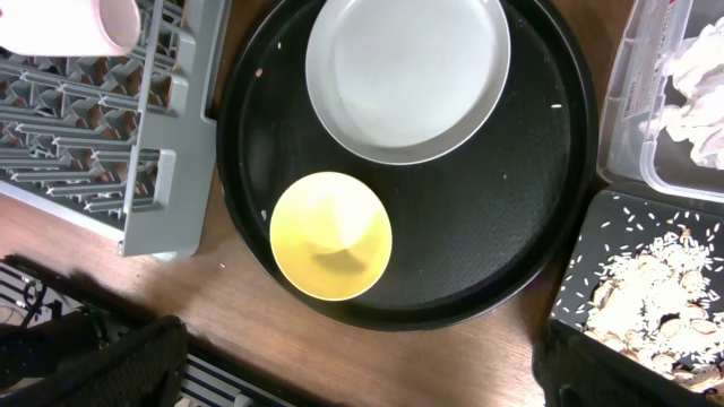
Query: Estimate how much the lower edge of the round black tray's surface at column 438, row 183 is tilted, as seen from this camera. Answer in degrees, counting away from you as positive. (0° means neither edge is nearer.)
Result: 3
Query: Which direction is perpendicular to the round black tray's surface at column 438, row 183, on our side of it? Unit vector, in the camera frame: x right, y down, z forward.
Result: [-0.27, 0.10, -0.96]
